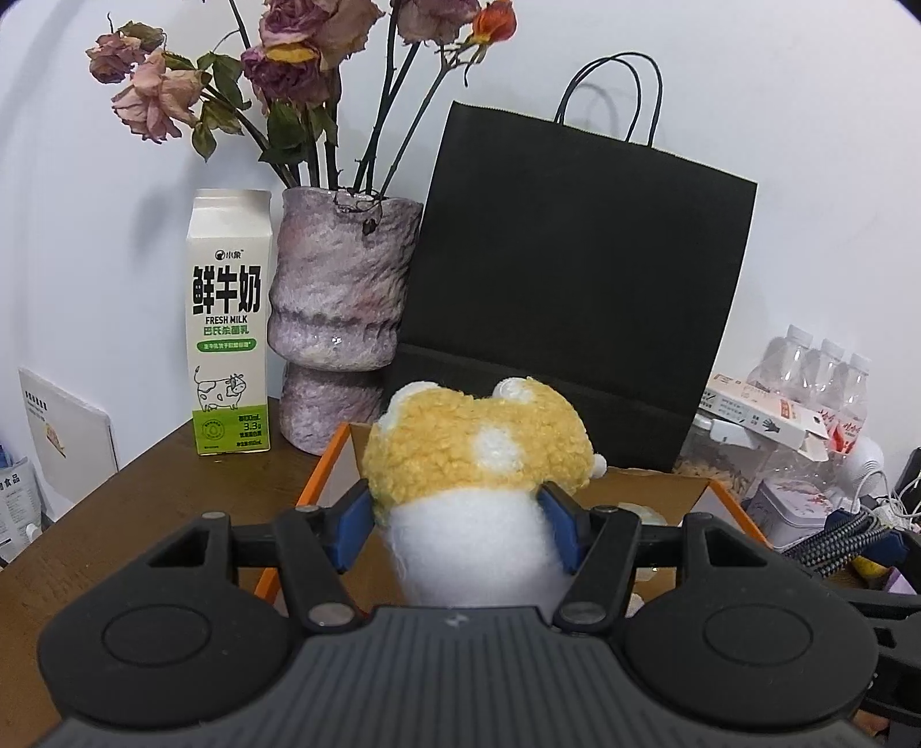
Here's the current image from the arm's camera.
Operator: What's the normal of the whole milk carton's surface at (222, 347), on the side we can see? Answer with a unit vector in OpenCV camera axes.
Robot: (0.49, 0.38, -0.79)
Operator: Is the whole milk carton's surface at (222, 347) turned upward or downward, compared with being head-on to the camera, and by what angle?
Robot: downward by 19 degrees
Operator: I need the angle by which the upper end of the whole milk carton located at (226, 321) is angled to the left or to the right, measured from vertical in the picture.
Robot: to the left by 1 degree
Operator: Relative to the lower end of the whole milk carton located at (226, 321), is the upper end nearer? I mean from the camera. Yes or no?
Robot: yes
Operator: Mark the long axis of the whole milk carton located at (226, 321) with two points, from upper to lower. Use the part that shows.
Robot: (232, 189) and (235, 453)
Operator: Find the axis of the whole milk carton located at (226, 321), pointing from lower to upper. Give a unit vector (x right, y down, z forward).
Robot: (0.14, -0.93, -0.33)
